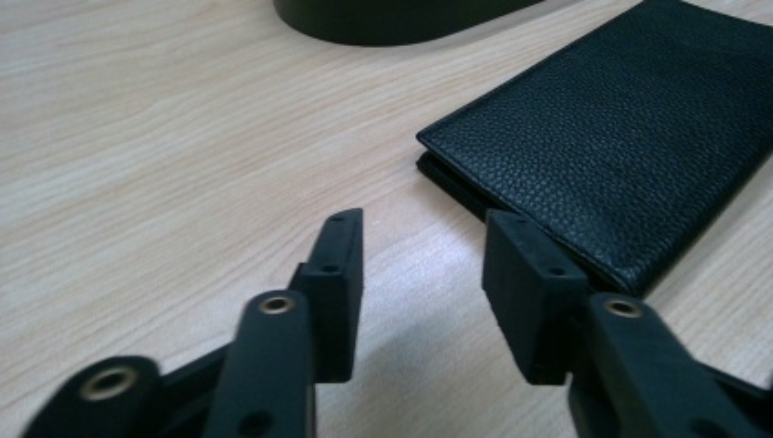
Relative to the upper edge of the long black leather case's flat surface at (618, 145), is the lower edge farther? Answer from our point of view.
No
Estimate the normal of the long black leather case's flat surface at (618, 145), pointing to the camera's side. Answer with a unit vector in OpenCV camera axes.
(-0.03, -0.61, -0.79)
